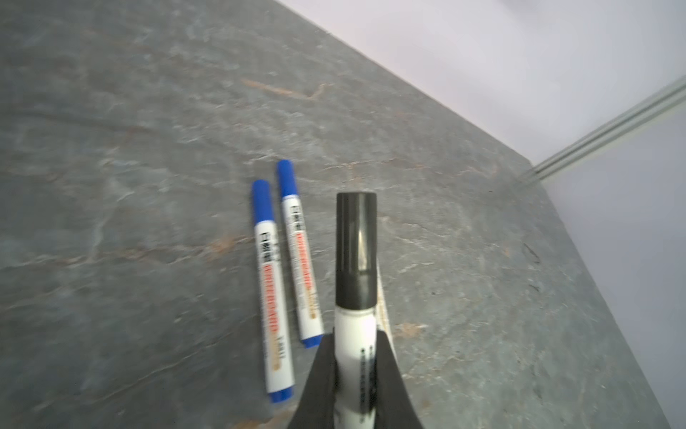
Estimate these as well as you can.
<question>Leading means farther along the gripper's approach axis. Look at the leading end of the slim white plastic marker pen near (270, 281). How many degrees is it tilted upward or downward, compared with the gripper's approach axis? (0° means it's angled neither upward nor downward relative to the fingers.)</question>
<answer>38 deg up.</answer>
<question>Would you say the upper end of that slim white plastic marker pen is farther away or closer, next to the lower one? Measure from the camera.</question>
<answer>Farther away.</answer>
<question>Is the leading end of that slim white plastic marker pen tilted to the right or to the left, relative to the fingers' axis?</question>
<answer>Left.</answer>
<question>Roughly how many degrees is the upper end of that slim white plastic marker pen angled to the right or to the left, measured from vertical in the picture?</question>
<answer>5 deg left.</answer>
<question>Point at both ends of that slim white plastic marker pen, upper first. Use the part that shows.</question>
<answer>(261, 180) and (282, 401)</answer>
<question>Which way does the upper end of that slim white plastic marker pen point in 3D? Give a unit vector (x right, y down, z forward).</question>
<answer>x=-0.22, y=-0.88, z=0.41</answer>
